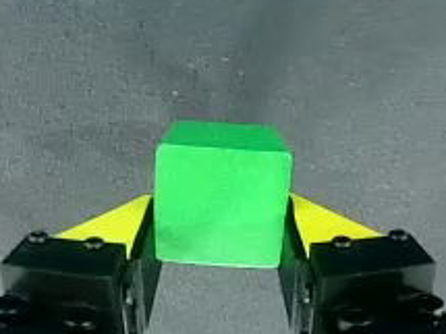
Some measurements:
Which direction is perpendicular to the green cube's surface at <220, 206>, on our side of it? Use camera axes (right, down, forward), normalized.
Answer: x=-0.05, y=0.27, z=-0.96
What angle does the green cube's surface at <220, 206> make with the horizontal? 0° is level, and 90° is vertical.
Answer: 2°
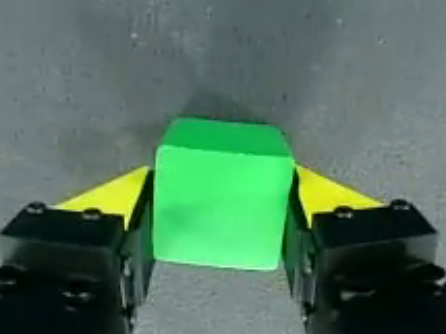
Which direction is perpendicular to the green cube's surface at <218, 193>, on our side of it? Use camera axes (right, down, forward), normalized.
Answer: x=-0.02, y=0.44, z=-0.90
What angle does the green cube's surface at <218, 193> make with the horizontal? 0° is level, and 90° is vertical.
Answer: 7°
